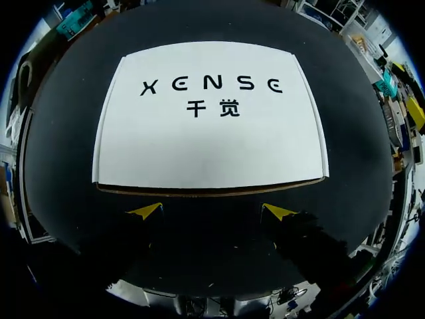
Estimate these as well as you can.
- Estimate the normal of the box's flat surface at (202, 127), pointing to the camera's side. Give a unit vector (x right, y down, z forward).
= x=0.01, y=-0.12, z=-0.99
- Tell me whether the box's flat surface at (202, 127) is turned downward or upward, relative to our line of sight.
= Upward
